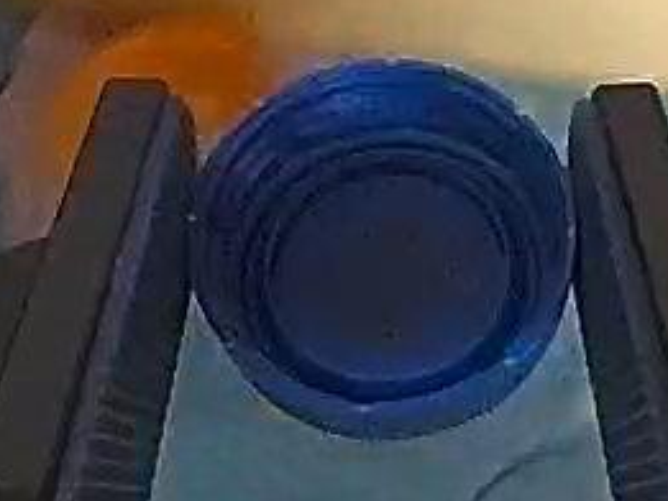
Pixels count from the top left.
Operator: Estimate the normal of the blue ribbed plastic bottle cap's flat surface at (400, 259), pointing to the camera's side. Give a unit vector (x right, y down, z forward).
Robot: (-0.17, 0.08, -0.98)
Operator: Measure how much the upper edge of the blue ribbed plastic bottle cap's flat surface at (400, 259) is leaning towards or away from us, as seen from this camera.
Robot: Towards by 5°.
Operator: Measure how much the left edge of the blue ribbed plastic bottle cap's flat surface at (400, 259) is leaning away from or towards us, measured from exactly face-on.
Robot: Away by 7°.
